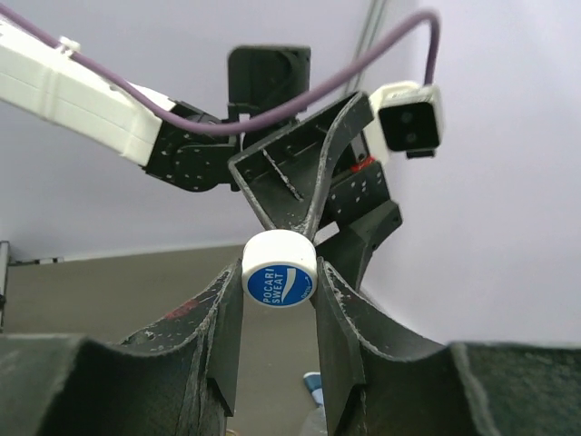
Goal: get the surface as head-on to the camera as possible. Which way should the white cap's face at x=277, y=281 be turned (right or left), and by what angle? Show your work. Normal (right, down, forward): [0.05, 0.57, -0.82]
Result: turn it 2° left
